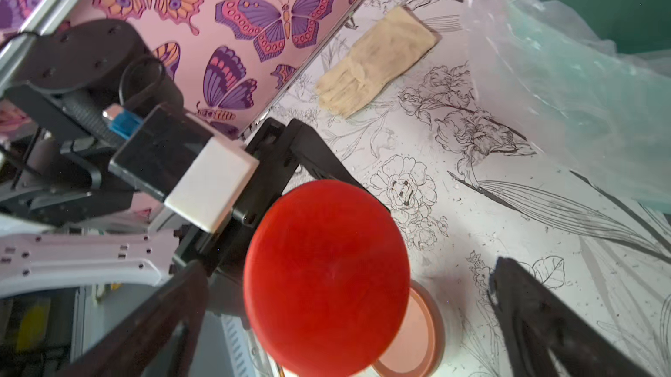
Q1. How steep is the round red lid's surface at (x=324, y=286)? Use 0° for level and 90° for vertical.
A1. 39 degrees

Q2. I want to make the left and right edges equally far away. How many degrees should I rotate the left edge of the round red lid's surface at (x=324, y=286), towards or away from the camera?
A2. turn it 4 degrees away from the camera

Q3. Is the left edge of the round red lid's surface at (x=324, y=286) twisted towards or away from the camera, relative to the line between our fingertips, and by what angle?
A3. 8 degrees towards

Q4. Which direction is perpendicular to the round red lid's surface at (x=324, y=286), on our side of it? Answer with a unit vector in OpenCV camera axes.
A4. [0.10, -0.10, -0.99]

